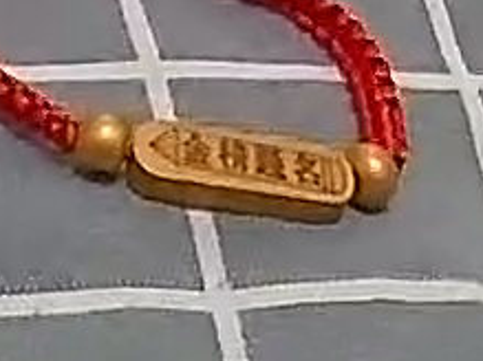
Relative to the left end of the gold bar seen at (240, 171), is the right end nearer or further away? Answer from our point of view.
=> further away
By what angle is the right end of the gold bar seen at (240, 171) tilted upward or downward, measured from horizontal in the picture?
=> 8° down
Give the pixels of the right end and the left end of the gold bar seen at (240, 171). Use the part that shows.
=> (354, 188) and (125, 155)
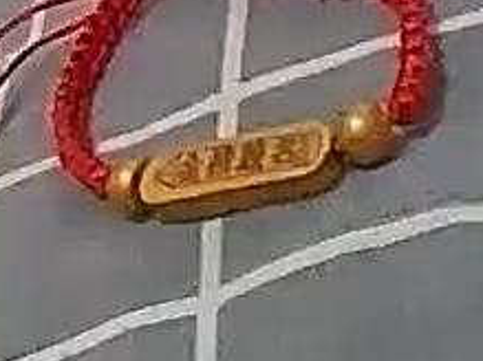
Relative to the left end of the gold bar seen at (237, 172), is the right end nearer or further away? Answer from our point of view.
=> nearer
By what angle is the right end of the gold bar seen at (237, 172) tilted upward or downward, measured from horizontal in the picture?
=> 11° up
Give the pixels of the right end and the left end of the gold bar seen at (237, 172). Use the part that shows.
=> (338, 153) and (136, 193)
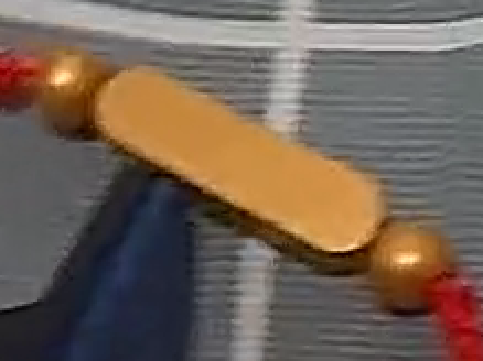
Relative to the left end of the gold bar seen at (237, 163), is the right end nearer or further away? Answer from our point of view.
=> nearer
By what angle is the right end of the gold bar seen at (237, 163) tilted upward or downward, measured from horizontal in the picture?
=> 30° down
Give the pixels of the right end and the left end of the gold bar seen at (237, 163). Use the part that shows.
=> (374, 240) and (101, 84)
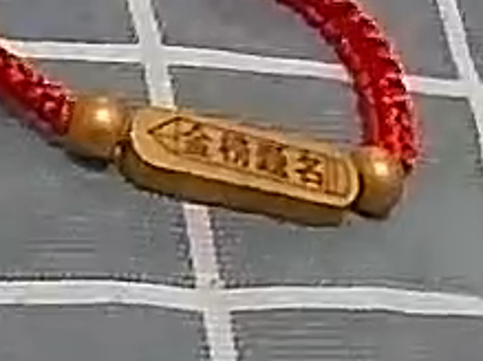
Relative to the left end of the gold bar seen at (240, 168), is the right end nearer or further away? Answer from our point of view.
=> further away
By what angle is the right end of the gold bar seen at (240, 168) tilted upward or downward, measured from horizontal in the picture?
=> 12° down
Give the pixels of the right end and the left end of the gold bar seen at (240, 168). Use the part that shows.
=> (358, 193) and (121, 144)
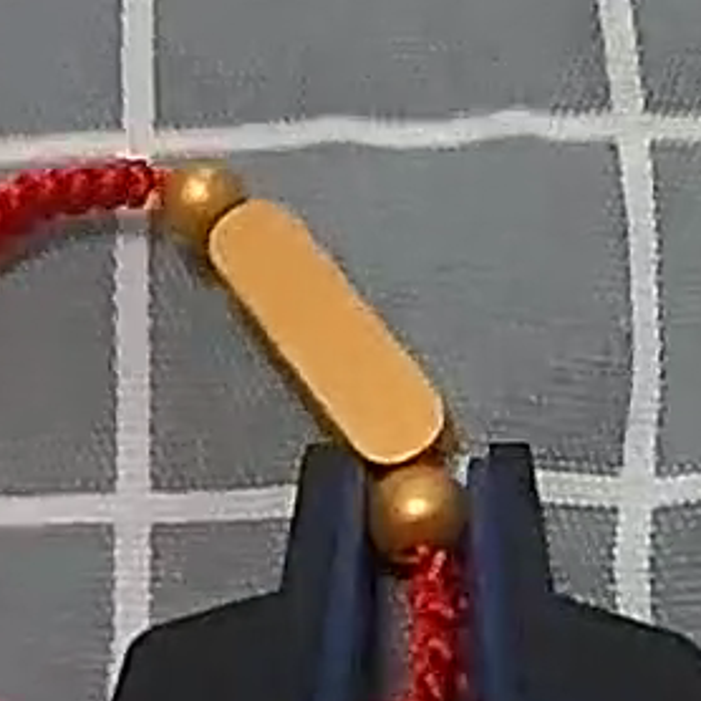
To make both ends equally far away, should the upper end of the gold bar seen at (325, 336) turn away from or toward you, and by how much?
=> turn it 30° toward me
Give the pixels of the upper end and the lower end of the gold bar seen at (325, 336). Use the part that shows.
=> (226, 212) and (424, 460)
